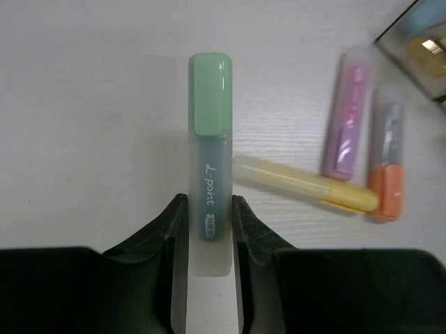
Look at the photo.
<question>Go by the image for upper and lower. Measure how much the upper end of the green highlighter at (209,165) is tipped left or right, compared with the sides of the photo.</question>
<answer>1 degree right.</answer>
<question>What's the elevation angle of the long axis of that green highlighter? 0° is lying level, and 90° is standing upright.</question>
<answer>11 degrees.</answer>
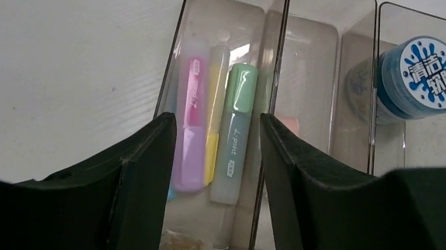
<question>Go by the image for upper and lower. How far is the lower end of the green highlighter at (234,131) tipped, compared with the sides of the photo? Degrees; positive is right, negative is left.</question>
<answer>-9</answer>
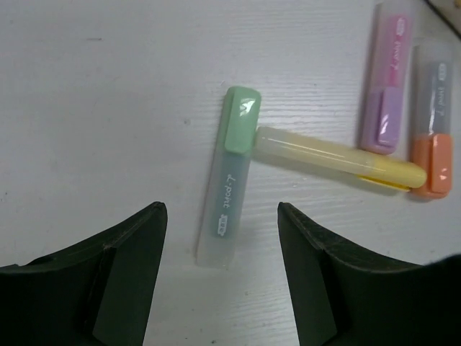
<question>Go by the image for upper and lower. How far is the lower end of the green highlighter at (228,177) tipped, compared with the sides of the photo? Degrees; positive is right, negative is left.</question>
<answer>-10</answer>
